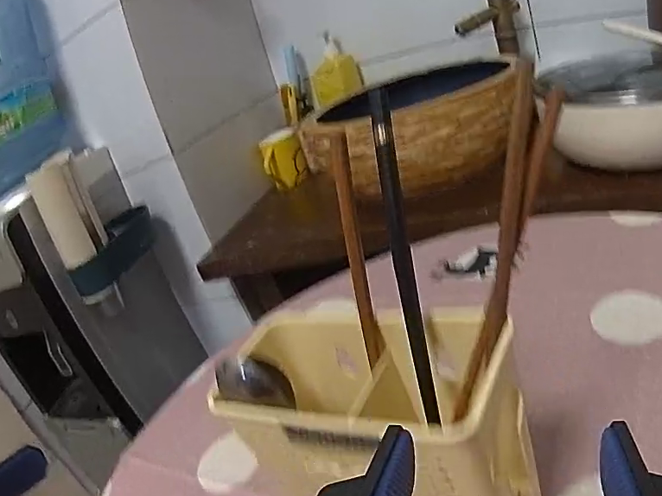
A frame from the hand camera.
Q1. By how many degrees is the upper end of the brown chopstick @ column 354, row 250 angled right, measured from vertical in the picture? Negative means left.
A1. -10

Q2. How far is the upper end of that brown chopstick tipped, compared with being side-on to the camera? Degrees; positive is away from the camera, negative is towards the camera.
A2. -13

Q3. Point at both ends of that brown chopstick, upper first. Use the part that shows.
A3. column 336, row 132 and column 378, row 367

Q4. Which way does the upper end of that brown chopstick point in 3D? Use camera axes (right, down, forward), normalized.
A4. [-0.19, -0.96, -0.21]

